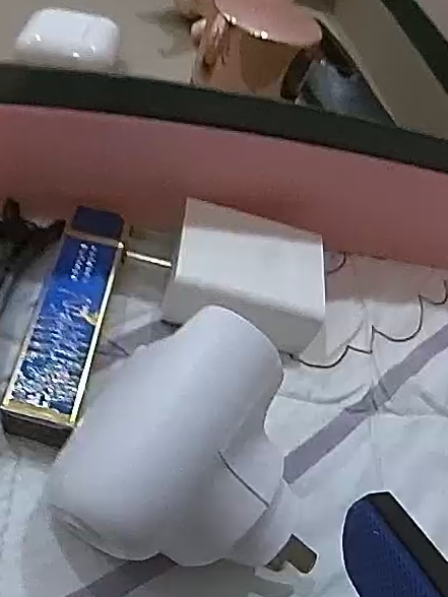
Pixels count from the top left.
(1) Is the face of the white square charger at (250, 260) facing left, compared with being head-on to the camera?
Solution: no
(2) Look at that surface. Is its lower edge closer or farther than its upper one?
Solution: closer
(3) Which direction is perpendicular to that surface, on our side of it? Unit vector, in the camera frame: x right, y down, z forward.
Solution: (0.30, -0.58, -0.75)
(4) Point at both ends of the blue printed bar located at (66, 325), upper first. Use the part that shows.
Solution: (103, 210) and (29, 440)
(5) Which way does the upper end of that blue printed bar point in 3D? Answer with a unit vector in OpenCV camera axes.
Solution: (0.11, -0.77, 0.62)
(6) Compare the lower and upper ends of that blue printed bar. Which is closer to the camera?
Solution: the lower end
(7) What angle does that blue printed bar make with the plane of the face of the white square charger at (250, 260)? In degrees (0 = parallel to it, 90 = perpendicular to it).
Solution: 1 degree
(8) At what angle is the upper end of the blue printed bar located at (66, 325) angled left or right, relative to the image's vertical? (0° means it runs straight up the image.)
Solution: right by 18 degrees
